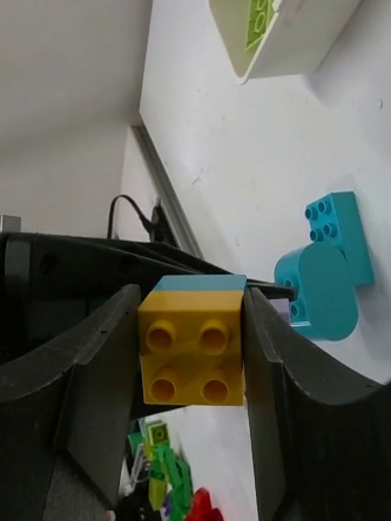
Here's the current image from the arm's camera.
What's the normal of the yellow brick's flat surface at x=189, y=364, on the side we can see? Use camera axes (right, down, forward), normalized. (-0.12, 0.24, -0.96)
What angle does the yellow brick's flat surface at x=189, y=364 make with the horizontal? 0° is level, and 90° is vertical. 61 deg
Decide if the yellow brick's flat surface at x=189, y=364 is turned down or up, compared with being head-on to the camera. down
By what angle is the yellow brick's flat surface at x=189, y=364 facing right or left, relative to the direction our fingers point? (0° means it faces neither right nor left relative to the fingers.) 6 deg left
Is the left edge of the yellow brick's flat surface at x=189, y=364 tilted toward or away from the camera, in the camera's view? away from the camera
